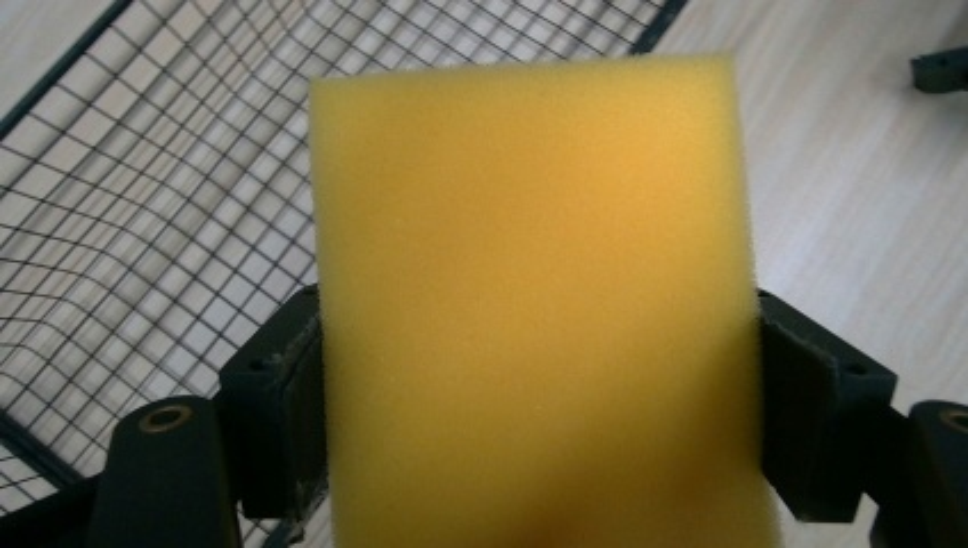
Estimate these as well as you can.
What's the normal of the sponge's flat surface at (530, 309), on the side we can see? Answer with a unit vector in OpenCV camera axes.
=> (0.02, -0.03, -1.00)
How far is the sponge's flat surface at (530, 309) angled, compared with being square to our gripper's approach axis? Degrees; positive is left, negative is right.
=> -1
